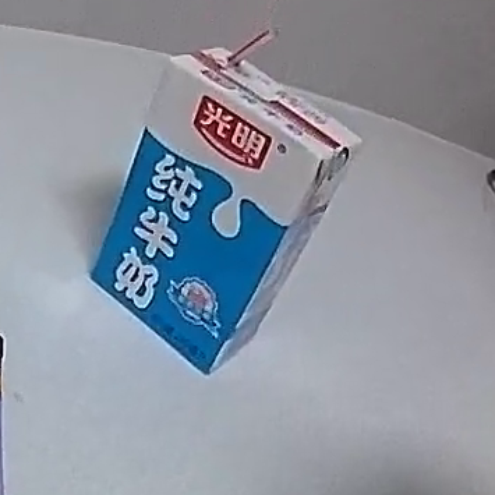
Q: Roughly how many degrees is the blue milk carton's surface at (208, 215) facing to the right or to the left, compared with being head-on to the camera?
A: 31° left.
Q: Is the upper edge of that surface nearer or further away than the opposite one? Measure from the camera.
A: Nearer.
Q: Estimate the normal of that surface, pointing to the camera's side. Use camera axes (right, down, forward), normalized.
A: (-0.47, 0.28, -0.84)
